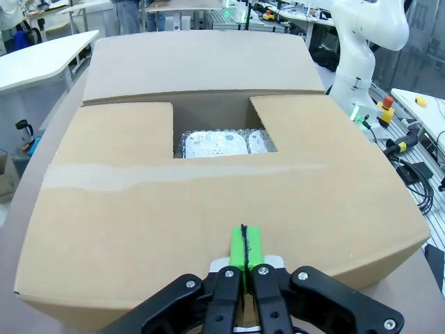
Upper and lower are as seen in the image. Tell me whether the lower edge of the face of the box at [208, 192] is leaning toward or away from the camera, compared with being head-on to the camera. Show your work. Normal (right, down, forward): x=0.07, y=-0.77, z=-0.64
Result: toward the camera
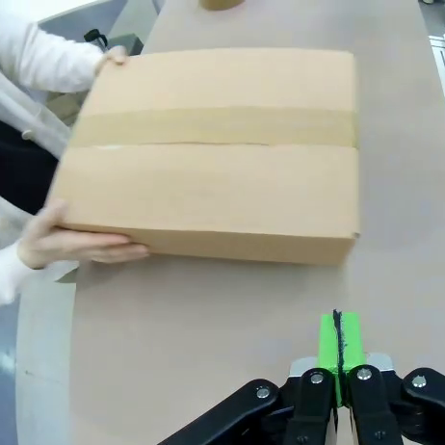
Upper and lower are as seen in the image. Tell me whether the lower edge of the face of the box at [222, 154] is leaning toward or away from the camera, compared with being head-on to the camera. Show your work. Normal (right, down, forward): x=-0.20, y=-0.35, z=-0.92
Result: toward the camera
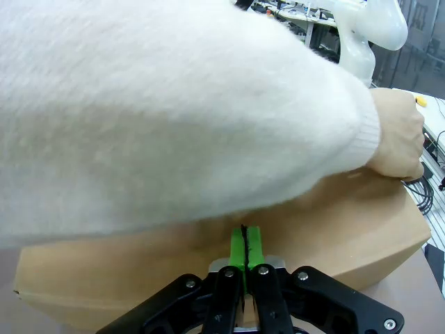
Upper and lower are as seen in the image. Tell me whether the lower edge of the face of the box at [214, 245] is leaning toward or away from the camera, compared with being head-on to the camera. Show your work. Normal (right, down, forward): x=0.07, y=-0.68, z=-0.73
Result: toward the camera
